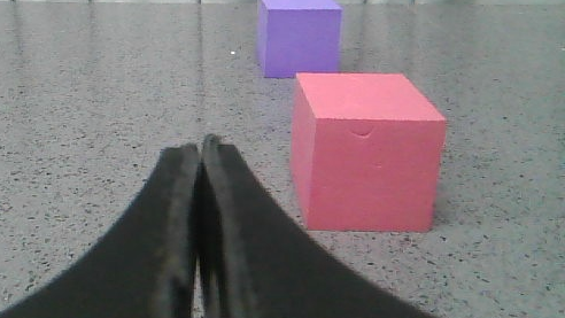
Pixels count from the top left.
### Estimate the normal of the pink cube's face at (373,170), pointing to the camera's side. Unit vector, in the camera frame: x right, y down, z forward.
(0.09, 0.50, -0.86)

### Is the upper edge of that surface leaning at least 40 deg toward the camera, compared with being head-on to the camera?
No

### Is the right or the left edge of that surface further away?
The right edge

